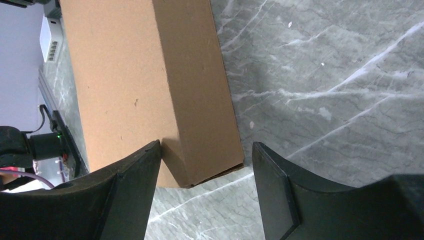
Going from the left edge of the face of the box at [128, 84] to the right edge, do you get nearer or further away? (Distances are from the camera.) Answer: nearer
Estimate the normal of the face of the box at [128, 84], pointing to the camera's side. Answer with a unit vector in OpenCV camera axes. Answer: x=-0.69, y=0.11, z=-0.72
